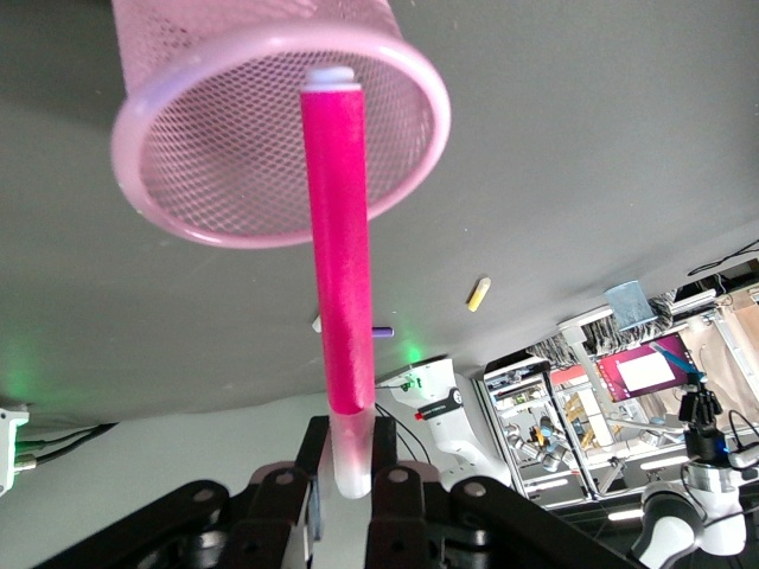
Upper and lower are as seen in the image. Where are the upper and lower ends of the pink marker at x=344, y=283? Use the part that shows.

x=331, y=66 and x=356, y=497

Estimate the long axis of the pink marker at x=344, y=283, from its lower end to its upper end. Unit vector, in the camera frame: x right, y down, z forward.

(-0.02, -0.90, -0.43)

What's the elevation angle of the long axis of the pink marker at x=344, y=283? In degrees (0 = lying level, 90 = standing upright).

43 degrees

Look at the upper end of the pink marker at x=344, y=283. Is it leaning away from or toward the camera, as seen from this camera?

toward

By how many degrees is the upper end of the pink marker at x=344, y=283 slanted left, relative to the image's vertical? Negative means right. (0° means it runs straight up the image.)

3

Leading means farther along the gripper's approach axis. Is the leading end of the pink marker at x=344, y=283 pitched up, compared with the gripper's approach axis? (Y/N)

N

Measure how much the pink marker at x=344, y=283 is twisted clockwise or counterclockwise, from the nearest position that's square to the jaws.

0 degrees

